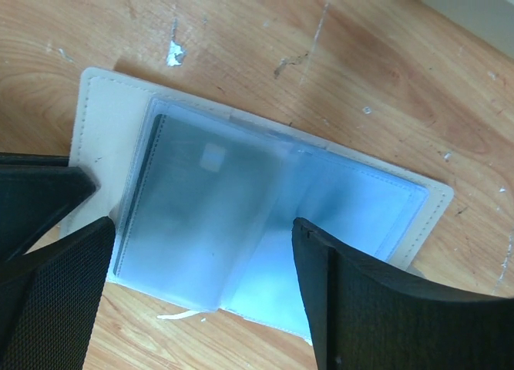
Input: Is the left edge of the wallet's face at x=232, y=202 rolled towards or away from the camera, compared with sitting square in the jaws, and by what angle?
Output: 1 deg towards
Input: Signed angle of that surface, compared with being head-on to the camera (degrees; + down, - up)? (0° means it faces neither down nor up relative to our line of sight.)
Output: 27
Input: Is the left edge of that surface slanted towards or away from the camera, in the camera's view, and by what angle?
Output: 4 deg towards
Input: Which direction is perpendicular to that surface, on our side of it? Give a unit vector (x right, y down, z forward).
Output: (0.13, 0.41, -0.90)
